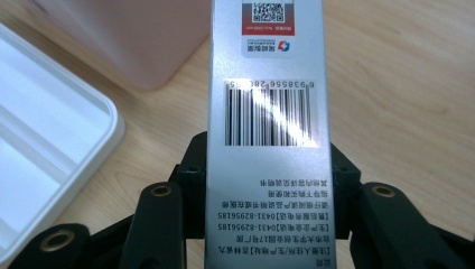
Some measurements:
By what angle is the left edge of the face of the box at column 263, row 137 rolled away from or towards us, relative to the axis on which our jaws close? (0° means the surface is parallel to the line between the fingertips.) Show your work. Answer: Normal (right, down, forward): x=-0.02, y=-0.18, z=-0.98
Line between the fingertips: x=1.00, y=0.01, z=0.01
Result: 2 degrees away from us
